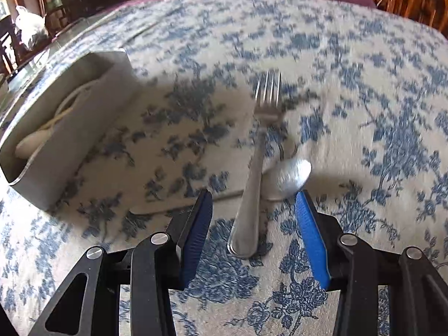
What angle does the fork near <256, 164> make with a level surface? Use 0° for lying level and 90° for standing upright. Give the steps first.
Ends: lower <240, 258>; upper <272, 70>
Axis, upper to lower (right, down, forward): (-0.22, 0.83, -0.51)
Up: (-0.16, -0.54, -0.83)
Result: 1°

